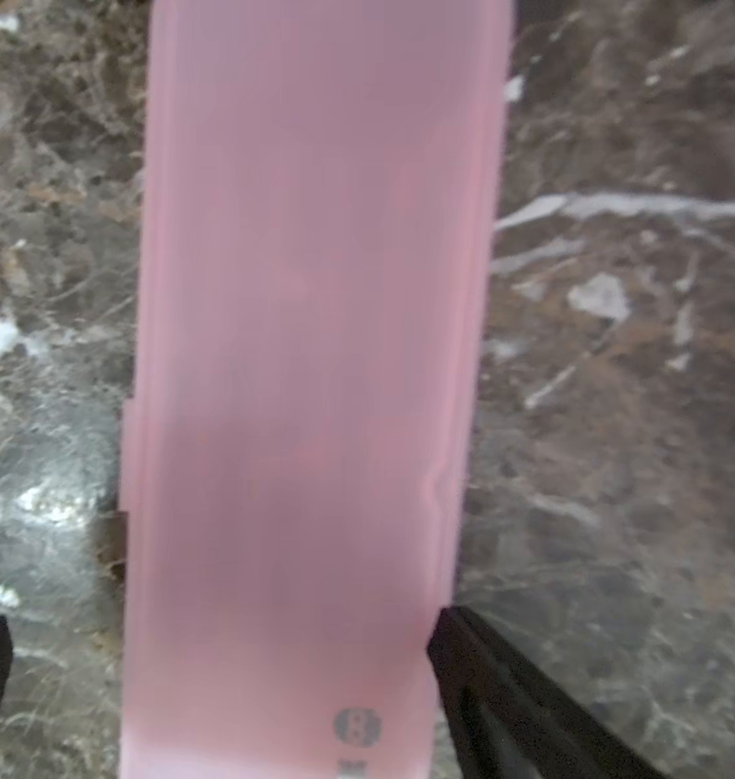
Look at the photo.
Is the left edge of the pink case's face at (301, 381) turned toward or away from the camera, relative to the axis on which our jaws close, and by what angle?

away from the camera by 5 deg

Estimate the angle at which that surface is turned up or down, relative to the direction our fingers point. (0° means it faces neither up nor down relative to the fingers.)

up by 22 deg

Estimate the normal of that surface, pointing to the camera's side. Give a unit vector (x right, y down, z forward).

x=0.24, y=0.08, z=-0.97

